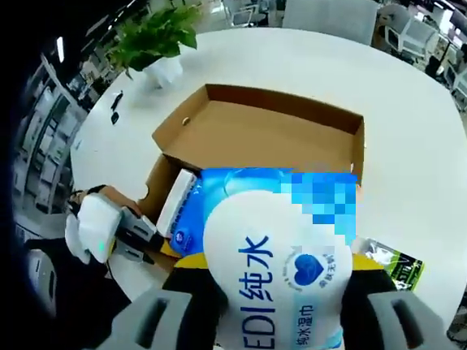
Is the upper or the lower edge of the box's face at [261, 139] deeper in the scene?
upper
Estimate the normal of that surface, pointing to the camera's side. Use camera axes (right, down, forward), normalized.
[-0.22, -0.51, -0.83]
